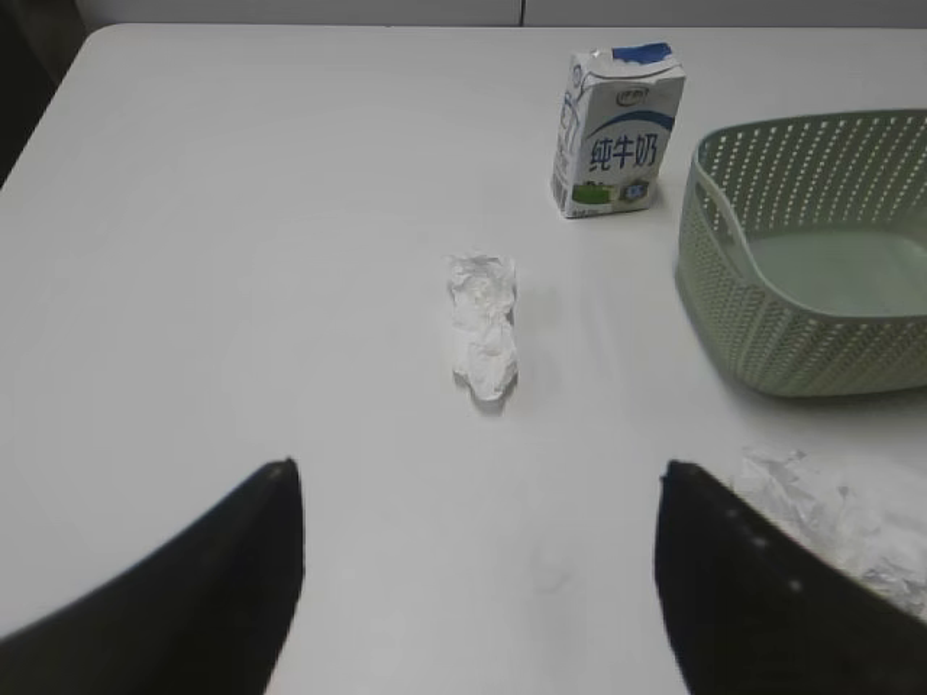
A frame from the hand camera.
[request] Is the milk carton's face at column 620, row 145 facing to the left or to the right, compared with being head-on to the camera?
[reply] To the right.
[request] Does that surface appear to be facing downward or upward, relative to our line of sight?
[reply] Downward.
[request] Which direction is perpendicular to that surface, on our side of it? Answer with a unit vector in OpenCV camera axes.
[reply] [0.20, 0.69, -0.69]
